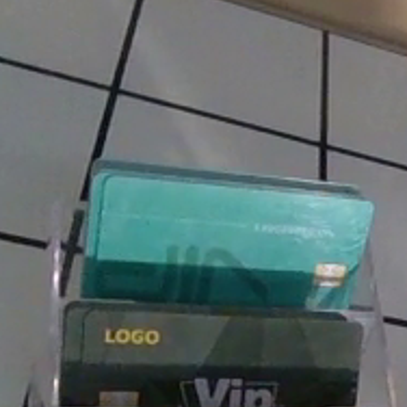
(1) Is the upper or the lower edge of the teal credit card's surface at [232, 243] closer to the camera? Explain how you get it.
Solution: Normal (right, down, forward): [0.18, 0.33, -0.93]
Result: Upper
